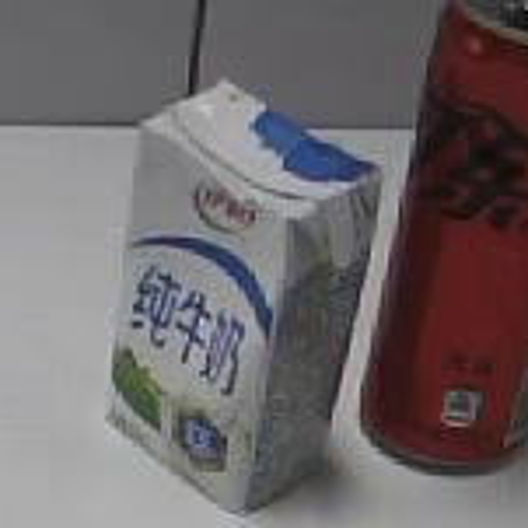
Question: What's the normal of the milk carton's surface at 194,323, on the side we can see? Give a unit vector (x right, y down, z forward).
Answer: [-0.69, 0.31, -0.65]

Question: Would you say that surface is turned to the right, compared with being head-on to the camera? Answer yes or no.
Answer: no

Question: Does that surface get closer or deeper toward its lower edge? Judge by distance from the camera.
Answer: deeper

